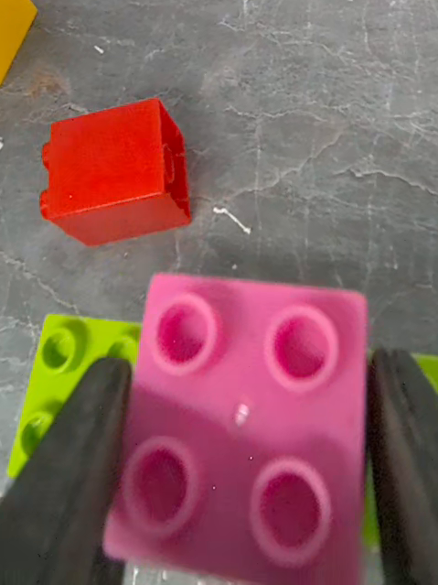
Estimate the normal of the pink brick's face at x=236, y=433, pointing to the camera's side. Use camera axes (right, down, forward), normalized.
x=-0.24, y=-0.10, z=-0.97
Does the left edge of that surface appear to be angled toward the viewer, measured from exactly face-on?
No
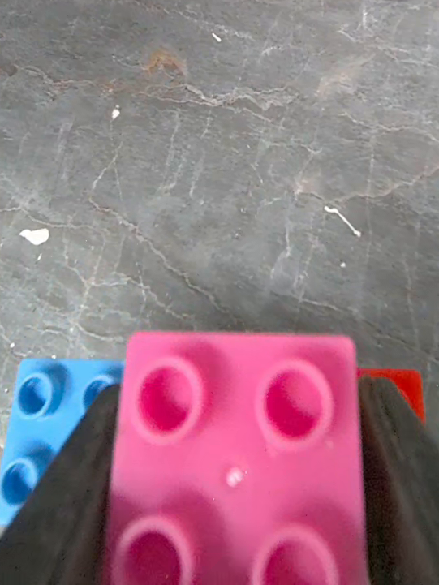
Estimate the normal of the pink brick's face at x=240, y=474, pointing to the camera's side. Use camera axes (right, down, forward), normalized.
x=-0.12, y=-0.19, z=-0.98
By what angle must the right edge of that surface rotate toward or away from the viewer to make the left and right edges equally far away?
Turn it 5° away from the viewer
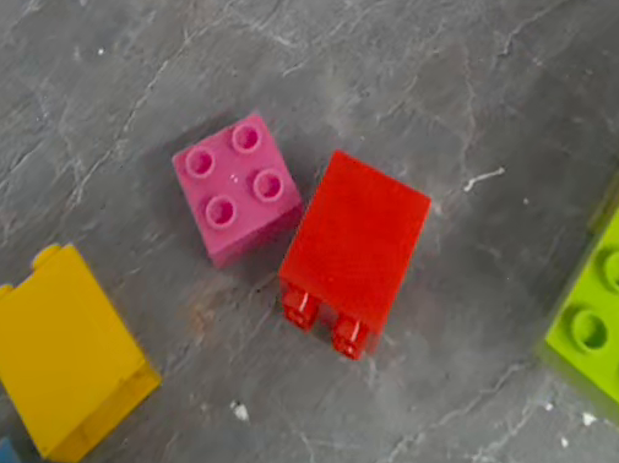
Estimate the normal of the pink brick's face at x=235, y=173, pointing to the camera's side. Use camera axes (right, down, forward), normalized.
x=-0.02, y=-0.27, z=-0.96
